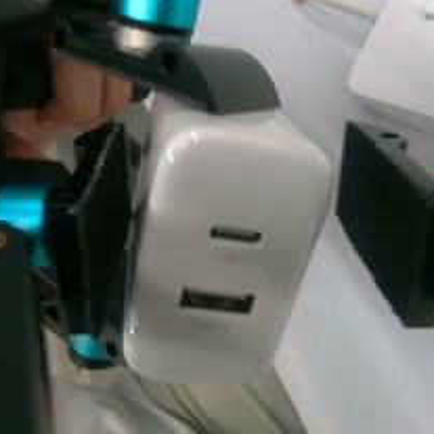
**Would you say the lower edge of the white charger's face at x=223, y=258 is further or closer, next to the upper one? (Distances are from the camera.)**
further

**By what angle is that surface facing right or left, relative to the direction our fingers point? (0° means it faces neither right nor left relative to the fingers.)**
0°

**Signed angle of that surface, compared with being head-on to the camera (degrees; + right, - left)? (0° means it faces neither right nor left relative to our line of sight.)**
3

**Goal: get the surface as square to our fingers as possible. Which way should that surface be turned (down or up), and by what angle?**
turn it up by 3°

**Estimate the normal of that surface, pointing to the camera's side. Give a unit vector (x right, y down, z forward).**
(0.04, 0.43, -0.90)

